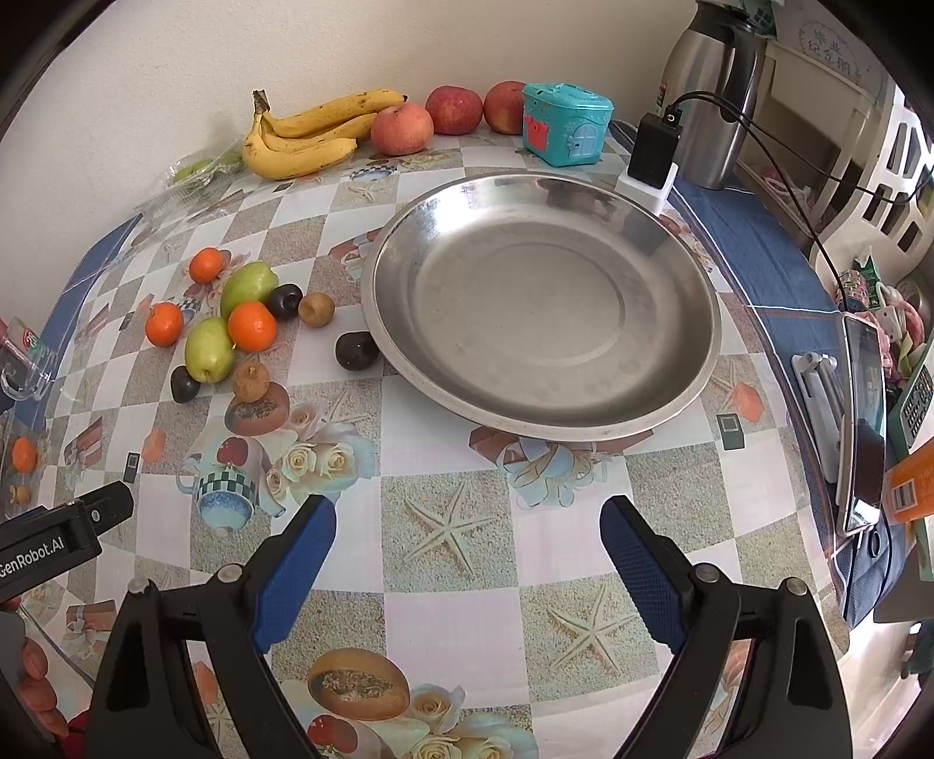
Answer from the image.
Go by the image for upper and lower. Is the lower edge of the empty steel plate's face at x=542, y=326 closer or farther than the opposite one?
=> Closer
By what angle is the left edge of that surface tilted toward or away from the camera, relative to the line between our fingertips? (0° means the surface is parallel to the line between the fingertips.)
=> 2° away
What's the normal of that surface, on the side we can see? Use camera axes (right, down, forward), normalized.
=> x=-0.03, y=-0.48, z=-0.88
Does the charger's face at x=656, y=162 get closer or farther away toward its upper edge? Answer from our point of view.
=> Closer
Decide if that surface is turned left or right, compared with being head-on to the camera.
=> Left
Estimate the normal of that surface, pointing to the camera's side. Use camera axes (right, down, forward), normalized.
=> x=-0.51, y=0.77, z=-0.37
